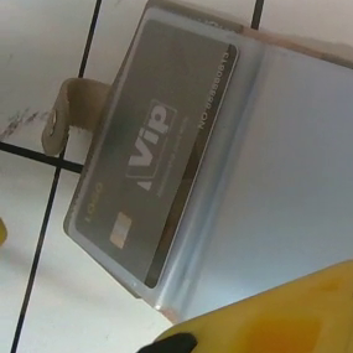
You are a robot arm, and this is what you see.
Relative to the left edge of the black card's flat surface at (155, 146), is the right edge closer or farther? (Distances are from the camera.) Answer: closer
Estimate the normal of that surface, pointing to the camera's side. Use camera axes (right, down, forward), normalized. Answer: [-0.79, -0.08, -0.61]
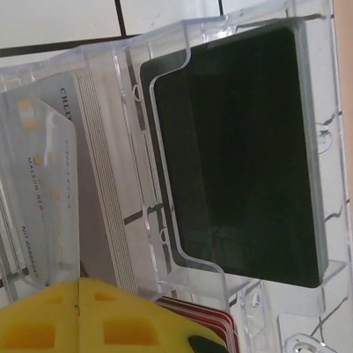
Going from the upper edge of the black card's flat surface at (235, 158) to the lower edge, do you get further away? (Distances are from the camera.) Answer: yep
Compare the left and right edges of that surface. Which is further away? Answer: left
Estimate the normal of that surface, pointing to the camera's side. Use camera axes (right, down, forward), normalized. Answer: [-0.39, 0.30, -0.87]
